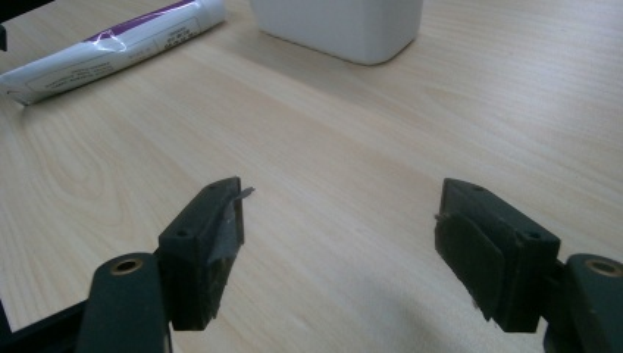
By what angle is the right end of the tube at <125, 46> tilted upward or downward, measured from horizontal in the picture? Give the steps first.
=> Ends: right <226, 9>; left <0, 92>
Result: upward by 20°
